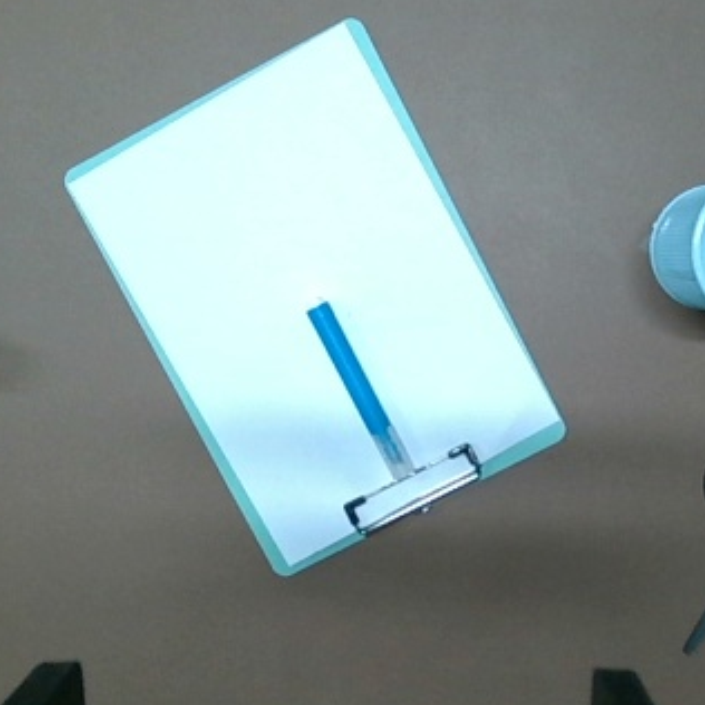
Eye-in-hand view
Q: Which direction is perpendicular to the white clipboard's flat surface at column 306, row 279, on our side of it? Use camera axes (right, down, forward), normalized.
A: [-0.09, 0.07, -0.99]
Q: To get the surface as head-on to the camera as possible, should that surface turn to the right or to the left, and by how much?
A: Turn it 8 deg right
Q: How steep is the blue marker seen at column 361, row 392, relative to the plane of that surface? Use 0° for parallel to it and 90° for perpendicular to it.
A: 5 deg
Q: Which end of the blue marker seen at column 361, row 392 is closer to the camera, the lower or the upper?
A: Upper
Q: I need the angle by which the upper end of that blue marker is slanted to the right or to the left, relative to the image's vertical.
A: 28 deg left
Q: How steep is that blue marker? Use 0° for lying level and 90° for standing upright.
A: 5 deg
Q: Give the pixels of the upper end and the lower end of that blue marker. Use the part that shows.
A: column 316, row 306 and column 406, row 477
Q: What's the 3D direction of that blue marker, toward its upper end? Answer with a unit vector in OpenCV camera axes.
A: [-0.46, -0.88, -0.11]
